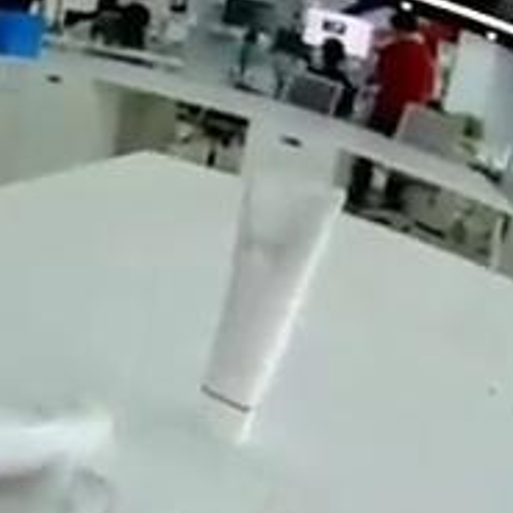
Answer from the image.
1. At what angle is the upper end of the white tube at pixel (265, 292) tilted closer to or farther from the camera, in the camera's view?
19° closer
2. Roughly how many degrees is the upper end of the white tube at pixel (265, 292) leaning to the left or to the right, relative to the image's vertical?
16° right
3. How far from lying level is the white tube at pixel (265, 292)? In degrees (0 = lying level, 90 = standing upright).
86°
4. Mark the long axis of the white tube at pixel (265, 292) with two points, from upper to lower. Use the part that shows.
(296, 177) and (229, 405)
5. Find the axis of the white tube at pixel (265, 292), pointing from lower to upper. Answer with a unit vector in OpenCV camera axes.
x=0.26, y=-0.93, z=-0.26
